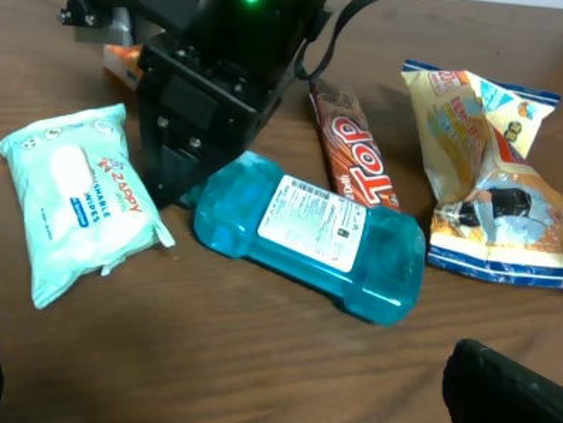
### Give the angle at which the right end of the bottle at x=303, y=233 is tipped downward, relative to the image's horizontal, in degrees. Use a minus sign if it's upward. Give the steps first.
Ends: right x=422, y=287; left x=194, y=184
Result: 24

